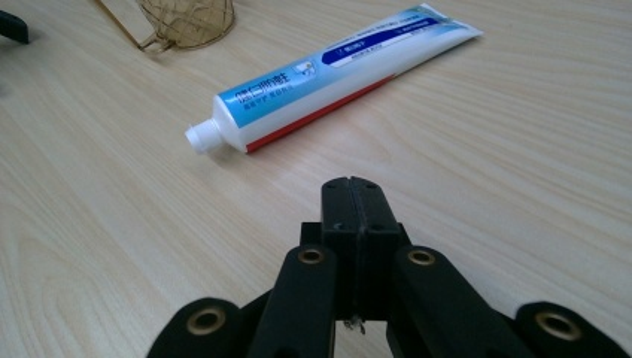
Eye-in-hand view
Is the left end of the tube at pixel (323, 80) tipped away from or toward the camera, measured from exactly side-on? toward
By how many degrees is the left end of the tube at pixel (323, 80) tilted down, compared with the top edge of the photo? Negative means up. 26
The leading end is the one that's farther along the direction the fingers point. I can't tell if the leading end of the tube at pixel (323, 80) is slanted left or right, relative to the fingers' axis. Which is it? right
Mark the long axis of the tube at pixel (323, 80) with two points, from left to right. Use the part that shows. (192, 145) and (473, 7)
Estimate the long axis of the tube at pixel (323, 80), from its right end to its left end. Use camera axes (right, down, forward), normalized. x=-0.83, y=0.49, z=-0.27
